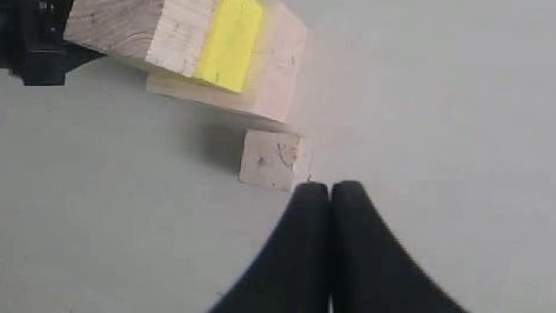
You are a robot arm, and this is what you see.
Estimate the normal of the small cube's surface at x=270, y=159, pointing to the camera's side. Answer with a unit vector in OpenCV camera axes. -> [-0.37, -0.01, -0.93]
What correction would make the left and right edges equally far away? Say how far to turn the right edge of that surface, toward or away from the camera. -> Turn it 23° away from the camera
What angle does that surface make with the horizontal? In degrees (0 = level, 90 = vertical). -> 4°
